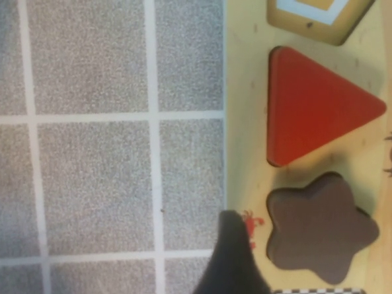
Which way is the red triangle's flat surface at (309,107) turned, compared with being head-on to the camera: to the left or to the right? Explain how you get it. Normal (right, down, forward): (0.07, 0.12, -0.99)
Result: to the right
